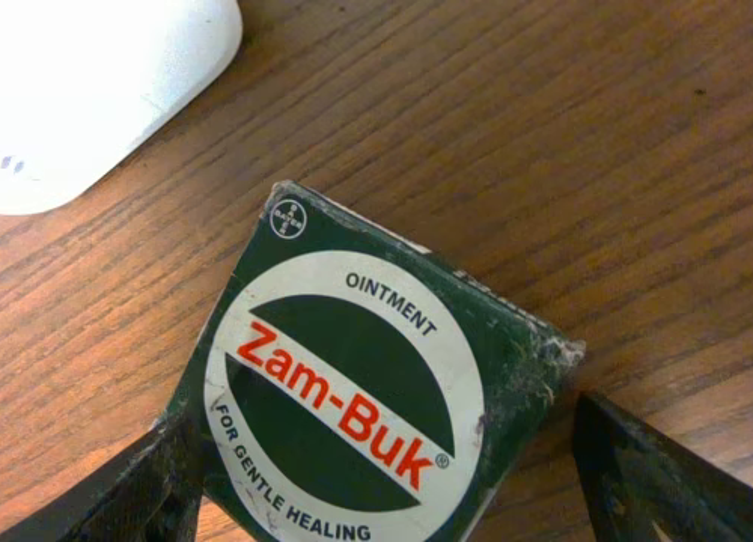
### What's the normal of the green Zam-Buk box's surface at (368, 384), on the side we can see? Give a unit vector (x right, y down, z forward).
(-0.29, -0.11, -0.95)

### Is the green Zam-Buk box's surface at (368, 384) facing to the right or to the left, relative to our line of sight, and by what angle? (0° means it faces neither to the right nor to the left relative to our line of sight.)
18 deg to the left

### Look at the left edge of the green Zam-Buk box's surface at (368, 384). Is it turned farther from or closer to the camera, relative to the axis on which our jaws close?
farther from the camera

